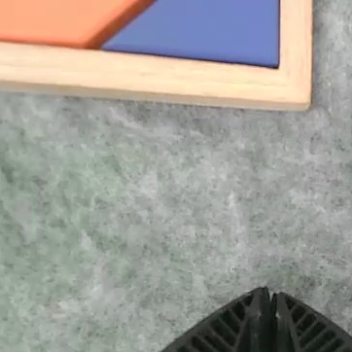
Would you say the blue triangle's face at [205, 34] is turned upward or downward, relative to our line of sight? Up.
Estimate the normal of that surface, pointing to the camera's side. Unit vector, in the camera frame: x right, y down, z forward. (-0.09, -0.21, -0.97)
